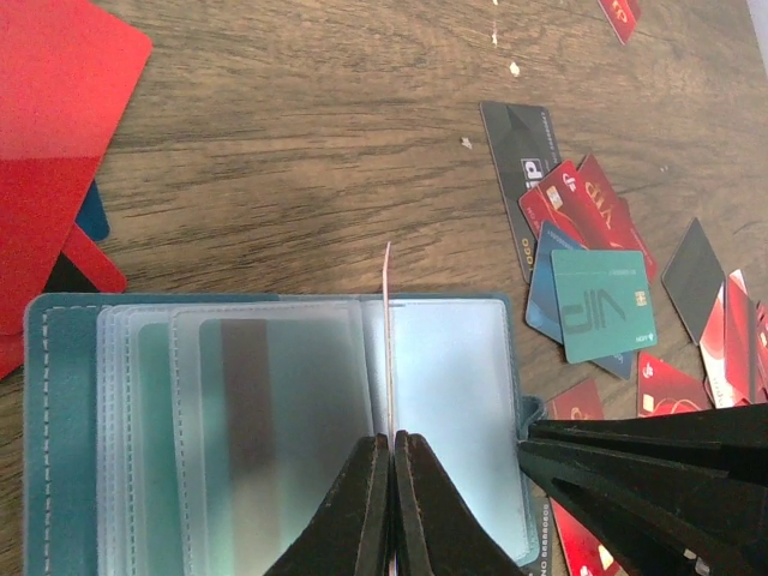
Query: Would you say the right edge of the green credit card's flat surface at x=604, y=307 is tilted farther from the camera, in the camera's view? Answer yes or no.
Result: Yes.
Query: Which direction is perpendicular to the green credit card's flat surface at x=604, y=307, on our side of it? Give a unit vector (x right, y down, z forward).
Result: [0.55, -0.16, -0.82]
